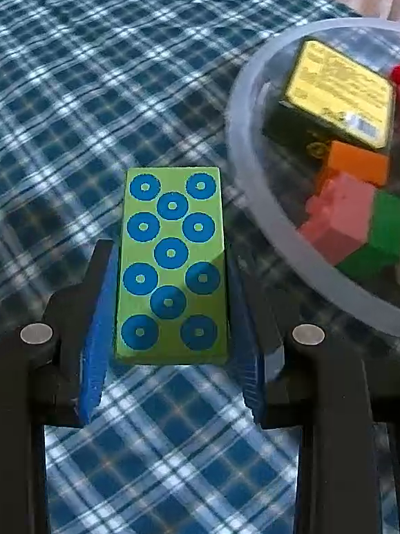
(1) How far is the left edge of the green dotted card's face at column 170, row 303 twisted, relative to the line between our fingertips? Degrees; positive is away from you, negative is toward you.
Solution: 2
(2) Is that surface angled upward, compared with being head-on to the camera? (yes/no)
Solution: Yes.
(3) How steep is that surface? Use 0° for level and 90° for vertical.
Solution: 10 degrees.
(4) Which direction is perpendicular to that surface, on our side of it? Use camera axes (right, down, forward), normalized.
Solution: (0.05, -0.23, -0.97)
